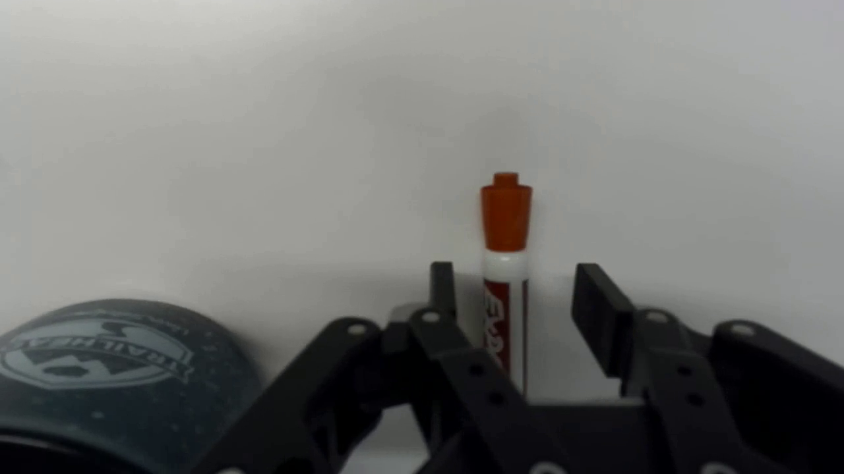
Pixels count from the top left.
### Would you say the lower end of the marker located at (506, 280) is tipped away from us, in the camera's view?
yes

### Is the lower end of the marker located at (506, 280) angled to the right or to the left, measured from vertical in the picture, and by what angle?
1° to the right

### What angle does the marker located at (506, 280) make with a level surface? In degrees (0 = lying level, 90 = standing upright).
5°

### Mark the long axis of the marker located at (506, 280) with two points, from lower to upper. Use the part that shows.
(508, 393) and (505, 172)

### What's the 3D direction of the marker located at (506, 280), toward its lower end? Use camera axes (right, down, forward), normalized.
(0.06, 0.96, 0.28)

